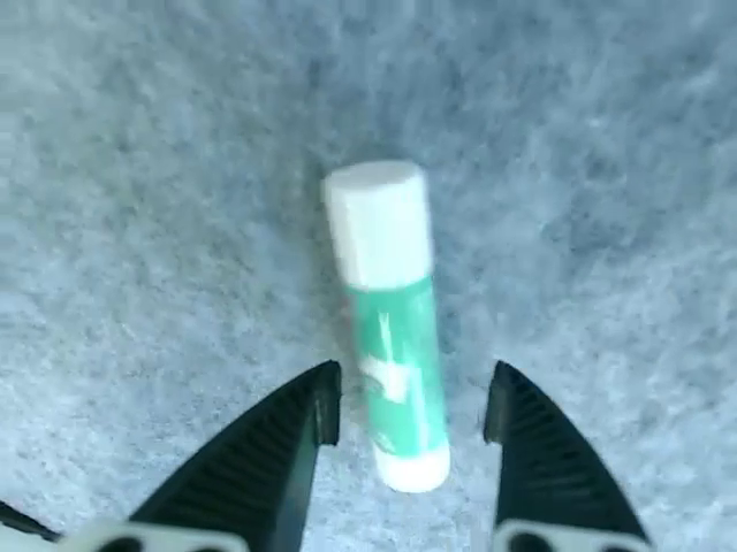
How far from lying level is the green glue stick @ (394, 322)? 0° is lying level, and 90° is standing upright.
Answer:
0 deg
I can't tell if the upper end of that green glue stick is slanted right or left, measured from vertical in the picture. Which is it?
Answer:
Left
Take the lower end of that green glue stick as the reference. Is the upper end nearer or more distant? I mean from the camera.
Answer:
Nearer
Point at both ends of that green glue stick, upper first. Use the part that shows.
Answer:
(370, 162) and (419, 492)
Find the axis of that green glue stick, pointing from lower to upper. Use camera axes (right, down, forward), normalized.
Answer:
[-0.15, -0.89, -0.43]
